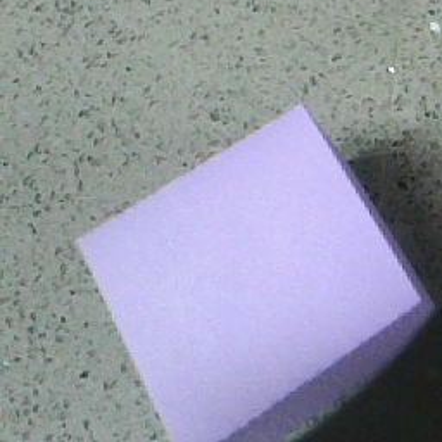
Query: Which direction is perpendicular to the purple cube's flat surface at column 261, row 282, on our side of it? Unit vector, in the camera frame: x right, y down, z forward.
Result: [-0.31, -0.18, -0.93]
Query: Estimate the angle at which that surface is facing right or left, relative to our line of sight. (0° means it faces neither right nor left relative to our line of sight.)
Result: 16° left
